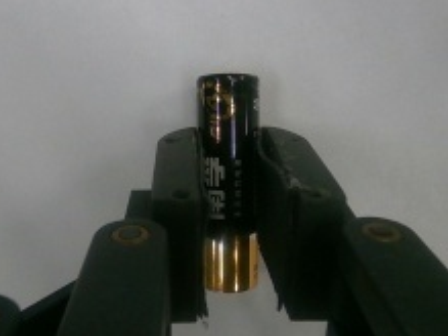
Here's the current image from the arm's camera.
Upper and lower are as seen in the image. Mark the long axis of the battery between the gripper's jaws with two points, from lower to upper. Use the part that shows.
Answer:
(231,292) and (227,73)
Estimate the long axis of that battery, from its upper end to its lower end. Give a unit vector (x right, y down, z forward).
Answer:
(0.02, 1.00, 0.09)
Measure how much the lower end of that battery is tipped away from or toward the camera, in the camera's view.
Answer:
Away from the camera by 7°.
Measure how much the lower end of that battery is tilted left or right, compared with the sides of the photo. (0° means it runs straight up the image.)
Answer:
Right by 1°.
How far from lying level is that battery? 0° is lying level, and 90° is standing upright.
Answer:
0°.
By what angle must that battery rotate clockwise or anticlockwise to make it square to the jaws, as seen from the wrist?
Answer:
Turn it clockwise by 2°.
